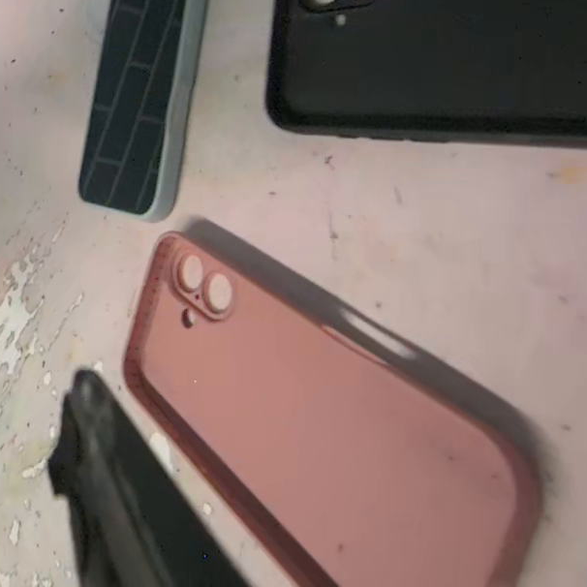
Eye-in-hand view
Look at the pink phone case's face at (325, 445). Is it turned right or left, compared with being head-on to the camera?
left

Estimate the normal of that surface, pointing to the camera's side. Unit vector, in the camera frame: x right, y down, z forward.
(-0.65, -0.12, -0.75)

